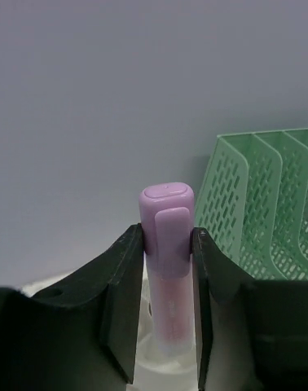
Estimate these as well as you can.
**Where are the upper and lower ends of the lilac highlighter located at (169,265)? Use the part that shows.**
(165,183) and (175,355)

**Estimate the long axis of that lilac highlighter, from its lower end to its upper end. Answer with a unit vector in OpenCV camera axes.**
(-0.07, -0.85, -0.53)

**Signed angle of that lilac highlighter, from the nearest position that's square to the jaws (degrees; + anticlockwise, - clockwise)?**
1

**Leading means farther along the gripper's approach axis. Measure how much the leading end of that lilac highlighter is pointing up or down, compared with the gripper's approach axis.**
72 degrees up

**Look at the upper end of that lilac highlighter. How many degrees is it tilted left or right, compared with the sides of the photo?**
3 degrees left

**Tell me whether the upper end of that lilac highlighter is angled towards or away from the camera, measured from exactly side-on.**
Towards

